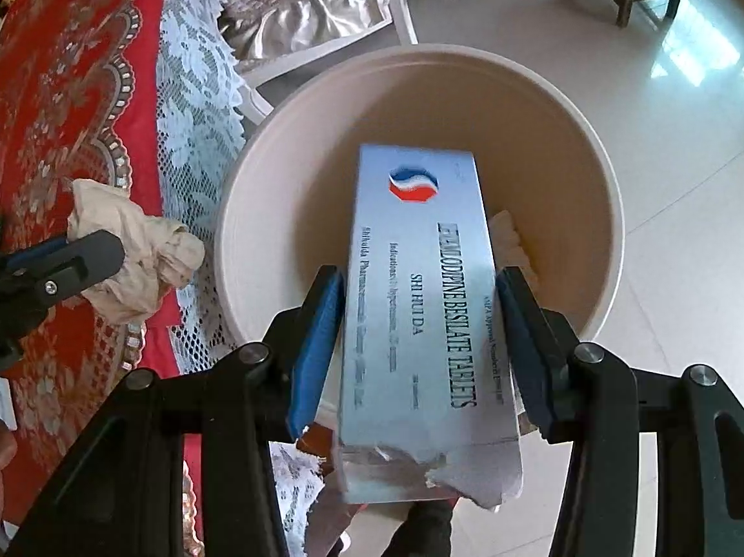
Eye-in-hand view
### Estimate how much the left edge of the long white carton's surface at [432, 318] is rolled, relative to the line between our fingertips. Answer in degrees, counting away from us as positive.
-5

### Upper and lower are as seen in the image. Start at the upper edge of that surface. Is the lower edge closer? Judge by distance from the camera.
yes

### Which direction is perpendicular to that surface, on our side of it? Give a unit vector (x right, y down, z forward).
x=0.01, y=-0.48, z=-0.88

